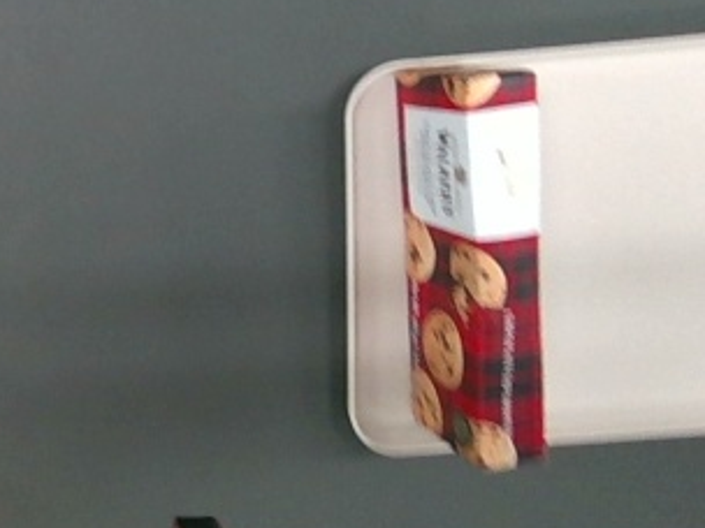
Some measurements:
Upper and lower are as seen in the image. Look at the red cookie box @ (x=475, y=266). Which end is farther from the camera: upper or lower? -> lower
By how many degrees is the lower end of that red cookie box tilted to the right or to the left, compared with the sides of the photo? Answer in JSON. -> {"direction": "right", "degrees": 1}
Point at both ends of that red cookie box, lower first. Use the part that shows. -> (x=476, y=468) and (x=472, y=66)
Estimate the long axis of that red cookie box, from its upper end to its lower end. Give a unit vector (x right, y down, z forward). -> [0.03, 0.96, 0.29]
